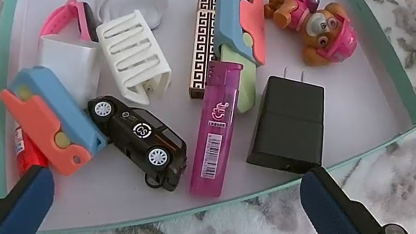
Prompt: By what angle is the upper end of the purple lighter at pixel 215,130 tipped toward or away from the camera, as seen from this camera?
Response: toward by 6°

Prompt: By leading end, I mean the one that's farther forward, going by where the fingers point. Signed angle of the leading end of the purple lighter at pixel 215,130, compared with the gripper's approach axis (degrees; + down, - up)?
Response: -73

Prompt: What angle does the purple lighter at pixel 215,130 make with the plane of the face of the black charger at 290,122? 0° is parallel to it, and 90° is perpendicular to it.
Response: 26°

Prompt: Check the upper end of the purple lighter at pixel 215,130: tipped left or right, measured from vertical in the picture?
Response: right

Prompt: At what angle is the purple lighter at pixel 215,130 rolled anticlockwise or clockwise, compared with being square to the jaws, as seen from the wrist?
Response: clockwise by 9°

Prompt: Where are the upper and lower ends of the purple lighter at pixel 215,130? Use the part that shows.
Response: 226,61 and 204,198

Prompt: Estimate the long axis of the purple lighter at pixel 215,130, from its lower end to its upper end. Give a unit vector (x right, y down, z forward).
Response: (0.15, -0.99, -0.07)

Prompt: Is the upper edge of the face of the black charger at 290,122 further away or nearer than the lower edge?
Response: further away

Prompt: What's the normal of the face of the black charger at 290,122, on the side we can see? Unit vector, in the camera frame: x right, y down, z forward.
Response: (0.01, -0.38, -0.92)

